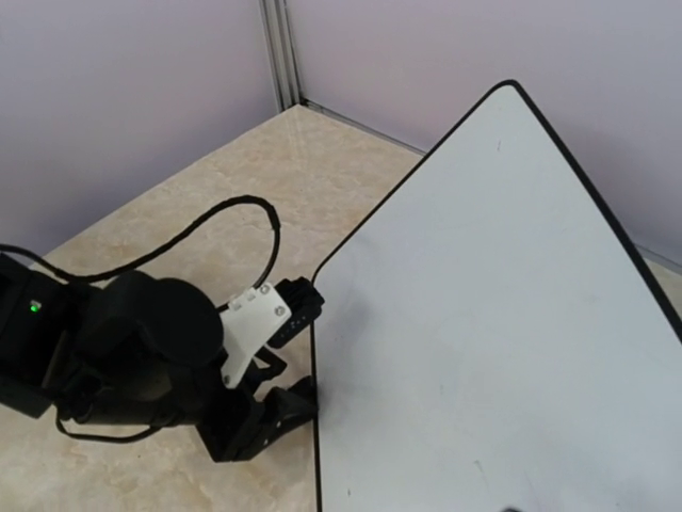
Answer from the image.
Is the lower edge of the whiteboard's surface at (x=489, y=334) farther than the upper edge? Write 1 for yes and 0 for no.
0

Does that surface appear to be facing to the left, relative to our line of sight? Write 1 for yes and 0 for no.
1

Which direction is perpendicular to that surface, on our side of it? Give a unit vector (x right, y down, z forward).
x=-0.79, y=-0.42, z=-0.44

